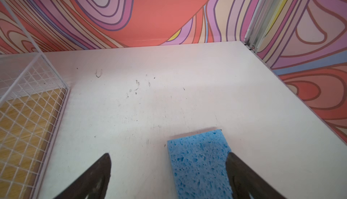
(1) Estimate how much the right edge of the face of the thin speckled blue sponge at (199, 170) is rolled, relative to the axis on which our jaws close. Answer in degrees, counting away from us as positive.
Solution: -4
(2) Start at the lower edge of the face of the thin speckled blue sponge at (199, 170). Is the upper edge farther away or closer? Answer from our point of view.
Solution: farther away
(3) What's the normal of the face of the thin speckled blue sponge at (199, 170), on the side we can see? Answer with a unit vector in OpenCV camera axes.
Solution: (-0.02, -0.64, -0.77)
